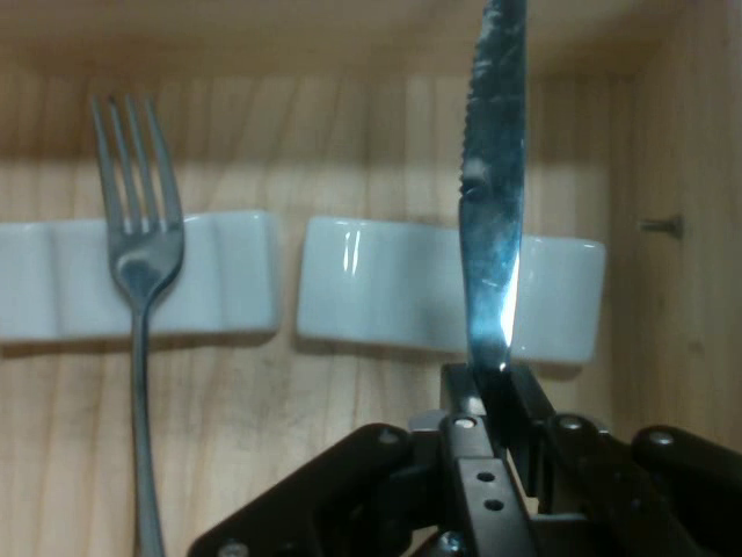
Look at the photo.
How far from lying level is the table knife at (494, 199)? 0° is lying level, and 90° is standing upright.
13°
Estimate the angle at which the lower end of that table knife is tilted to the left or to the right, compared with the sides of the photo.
to the left by 3°
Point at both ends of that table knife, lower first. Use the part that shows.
(486, 385) and (503, 0)
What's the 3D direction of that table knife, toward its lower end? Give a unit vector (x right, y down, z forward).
(-0.03, 0.99, 0.10)
